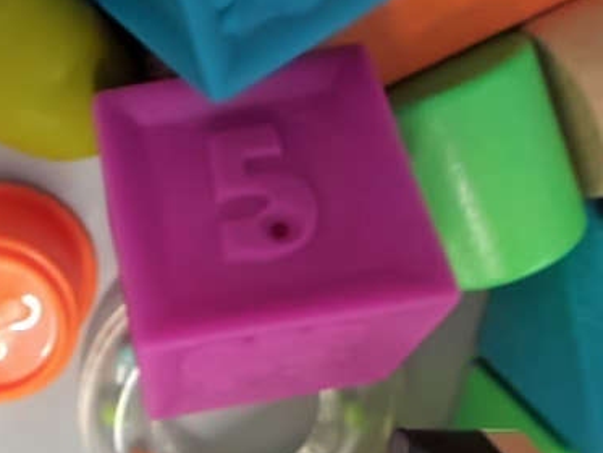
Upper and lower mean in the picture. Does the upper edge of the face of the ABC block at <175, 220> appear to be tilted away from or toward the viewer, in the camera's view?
away
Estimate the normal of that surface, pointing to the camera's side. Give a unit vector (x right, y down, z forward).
x=0.17, y=-0.33, z=-0.93
